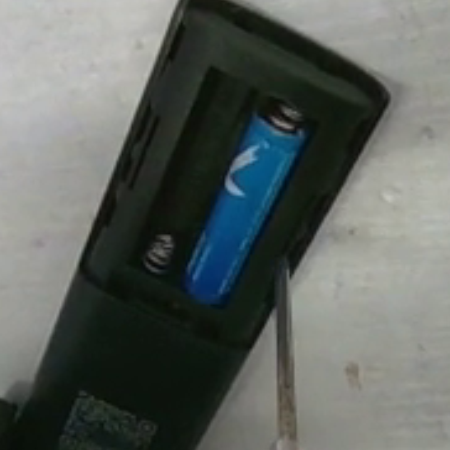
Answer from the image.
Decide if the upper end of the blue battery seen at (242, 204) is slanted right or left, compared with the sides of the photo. Right
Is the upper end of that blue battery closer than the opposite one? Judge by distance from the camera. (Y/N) Y
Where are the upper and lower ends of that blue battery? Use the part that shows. (287, 105) and (198, 301)
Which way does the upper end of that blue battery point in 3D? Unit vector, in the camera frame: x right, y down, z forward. x=0.36, y=-0.77, z=-0.52
